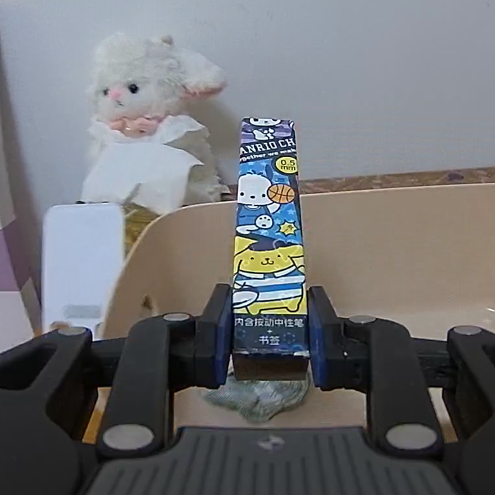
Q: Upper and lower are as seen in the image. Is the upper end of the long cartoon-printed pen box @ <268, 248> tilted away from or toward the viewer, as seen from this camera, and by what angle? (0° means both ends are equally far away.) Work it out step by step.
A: Ends: upper <266, 118>; lower <271, 377>
Axis, lower to upper (right, down, forward): (0.02, -0.76, 0.65)
Result: 45 degrees away
